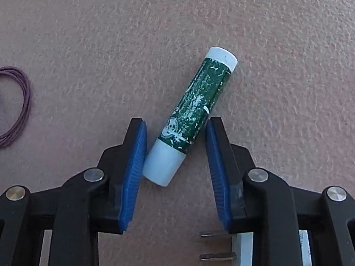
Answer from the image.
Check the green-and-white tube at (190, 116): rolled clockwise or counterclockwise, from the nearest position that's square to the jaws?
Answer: Clockwise.
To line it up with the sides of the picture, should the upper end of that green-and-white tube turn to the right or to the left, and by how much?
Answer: Turn it to the left by 30 degrees.
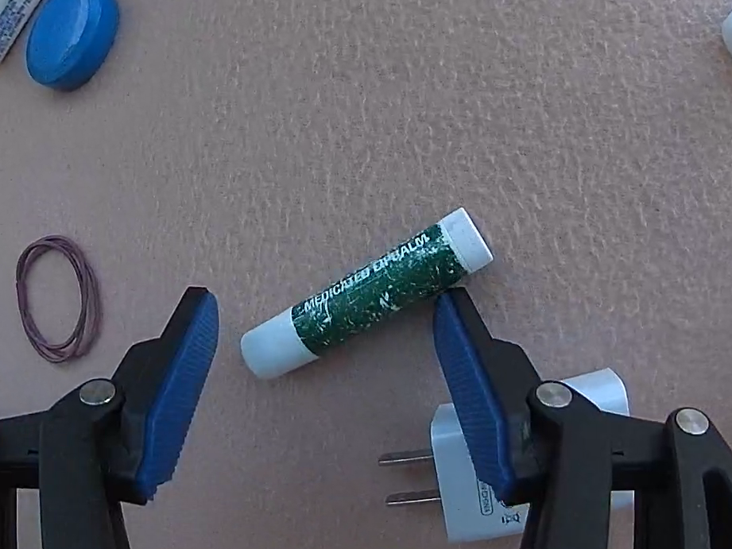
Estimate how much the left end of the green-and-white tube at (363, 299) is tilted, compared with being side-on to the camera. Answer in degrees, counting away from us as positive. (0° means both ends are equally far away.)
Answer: 18
